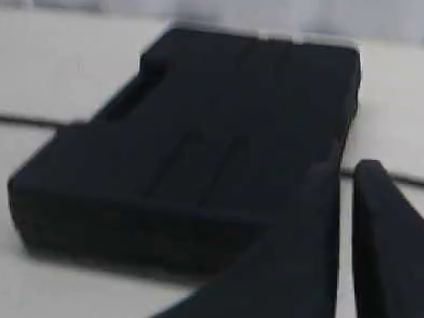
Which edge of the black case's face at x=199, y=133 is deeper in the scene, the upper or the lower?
upper
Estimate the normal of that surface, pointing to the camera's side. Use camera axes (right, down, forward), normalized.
[-0.07, -0.78, -0.62]
